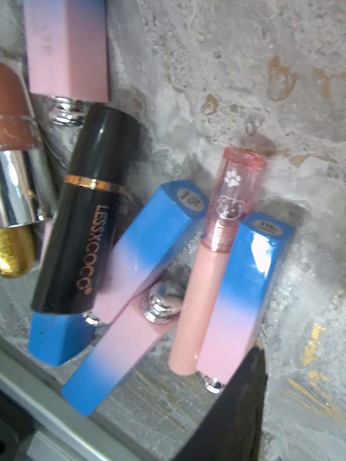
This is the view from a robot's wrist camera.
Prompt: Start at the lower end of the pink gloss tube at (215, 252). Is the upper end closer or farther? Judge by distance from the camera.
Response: closer

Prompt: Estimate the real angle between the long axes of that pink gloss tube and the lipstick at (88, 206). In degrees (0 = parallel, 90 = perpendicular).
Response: 12°

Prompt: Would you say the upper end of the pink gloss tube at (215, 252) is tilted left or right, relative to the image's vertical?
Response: right

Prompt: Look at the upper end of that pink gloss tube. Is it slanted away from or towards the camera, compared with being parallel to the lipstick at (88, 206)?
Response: towards

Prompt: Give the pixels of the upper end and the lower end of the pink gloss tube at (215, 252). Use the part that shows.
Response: (248, 150) and (174, 374)

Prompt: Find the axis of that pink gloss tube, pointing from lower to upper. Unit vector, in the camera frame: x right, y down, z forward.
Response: [0.24, -0.89, -0.39]

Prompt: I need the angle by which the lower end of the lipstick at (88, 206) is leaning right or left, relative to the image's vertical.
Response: left by 15°

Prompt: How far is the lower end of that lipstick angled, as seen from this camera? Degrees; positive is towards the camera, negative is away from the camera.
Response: -11

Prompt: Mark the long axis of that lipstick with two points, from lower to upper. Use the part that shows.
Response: (60, 314) and (114, 109)

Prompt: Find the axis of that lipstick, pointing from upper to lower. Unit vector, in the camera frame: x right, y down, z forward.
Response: [-0.22, 0.96, 0.19]

